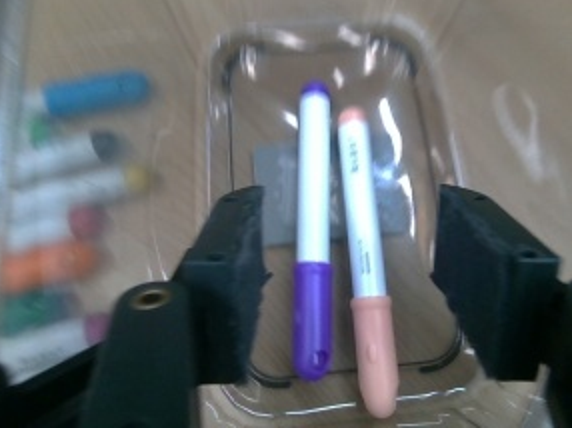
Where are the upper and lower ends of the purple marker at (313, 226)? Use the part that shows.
(314, 82) and (313, 379)

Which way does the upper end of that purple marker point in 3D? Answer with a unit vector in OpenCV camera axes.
(0.02, -0.96, 0.29)

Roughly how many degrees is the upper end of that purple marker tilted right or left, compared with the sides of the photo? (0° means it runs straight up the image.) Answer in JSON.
{"direction": "none", "degrees": 0}

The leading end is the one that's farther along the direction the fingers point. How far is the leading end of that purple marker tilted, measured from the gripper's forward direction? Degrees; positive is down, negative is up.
-52

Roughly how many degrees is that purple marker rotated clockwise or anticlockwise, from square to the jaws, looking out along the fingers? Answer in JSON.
{"direction": "none", "degrees": 0}

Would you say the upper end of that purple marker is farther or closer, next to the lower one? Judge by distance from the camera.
farther

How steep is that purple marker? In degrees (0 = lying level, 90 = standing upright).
4 deg

